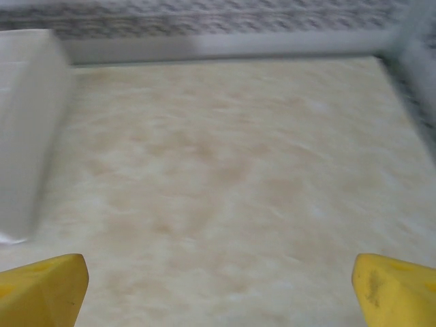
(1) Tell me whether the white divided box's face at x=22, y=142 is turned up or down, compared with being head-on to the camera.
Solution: Up
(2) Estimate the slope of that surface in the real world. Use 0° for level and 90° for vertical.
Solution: 88 degrees
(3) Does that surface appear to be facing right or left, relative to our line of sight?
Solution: Right
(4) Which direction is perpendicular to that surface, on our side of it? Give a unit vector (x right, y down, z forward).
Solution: (0.99, -0.12, 0.08)
